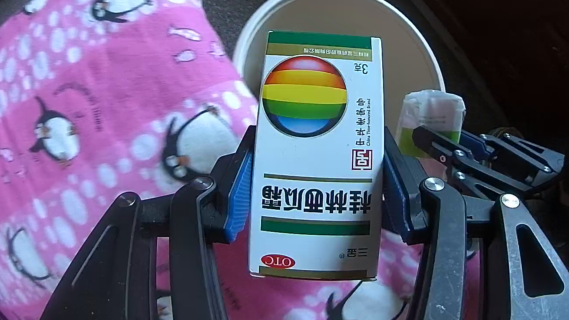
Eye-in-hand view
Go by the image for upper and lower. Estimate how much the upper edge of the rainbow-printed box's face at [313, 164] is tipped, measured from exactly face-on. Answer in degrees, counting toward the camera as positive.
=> -2
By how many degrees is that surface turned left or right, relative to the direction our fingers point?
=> 3° right
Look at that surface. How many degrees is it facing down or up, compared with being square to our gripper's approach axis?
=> 38° up
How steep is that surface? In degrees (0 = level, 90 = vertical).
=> 13°
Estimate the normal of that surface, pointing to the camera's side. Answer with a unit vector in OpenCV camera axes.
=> x=-0.07, y=-0.05, z=-1.00
